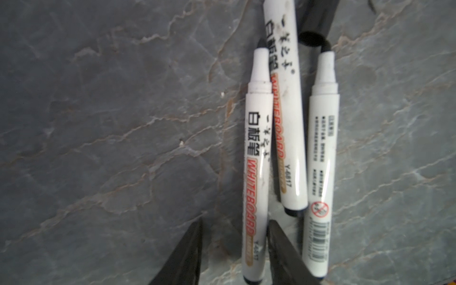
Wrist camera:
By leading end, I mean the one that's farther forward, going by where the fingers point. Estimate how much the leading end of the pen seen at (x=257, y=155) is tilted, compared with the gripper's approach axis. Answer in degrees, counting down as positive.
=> -73
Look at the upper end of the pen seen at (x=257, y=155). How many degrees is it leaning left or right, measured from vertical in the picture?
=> 3 degrees right
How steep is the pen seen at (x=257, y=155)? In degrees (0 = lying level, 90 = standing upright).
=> 1 degree
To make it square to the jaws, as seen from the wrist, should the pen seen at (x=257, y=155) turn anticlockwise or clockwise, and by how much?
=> turn it 1 degree anticlockwise
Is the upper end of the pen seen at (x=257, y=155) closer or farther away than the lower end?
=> closer
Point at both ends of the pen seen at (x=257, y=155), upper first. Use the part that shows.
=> (x=262, y=39) and (x=251, y=284)
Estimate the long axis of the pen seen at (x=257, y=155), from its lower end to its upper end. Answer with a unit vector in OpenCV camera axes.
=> [0.02, -0.98, -0.17]
